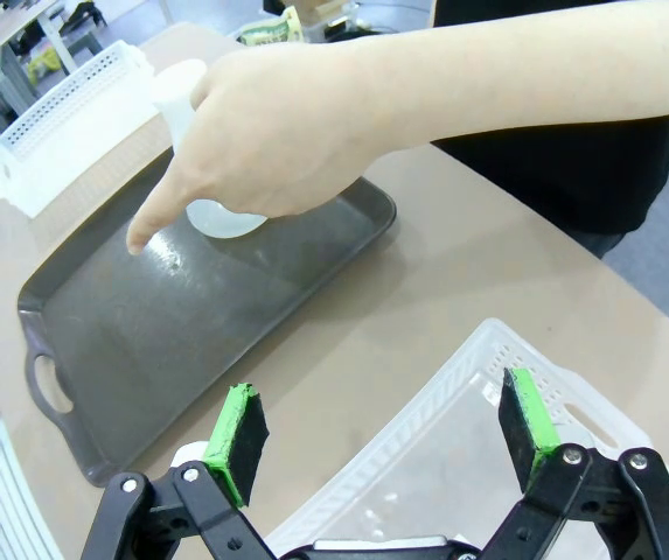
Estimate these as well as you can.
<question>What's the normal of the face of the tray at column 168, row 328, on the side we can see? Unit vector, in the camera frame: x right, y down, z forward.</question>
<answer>x=-0.16, y=-0.45, z=-0.88</answer>
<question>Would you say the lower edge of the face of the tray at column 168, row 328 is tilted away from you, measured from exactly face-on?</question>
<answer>no</answer>
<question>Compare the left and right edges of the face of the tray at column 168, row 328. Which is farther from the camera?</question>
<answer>left</answer>
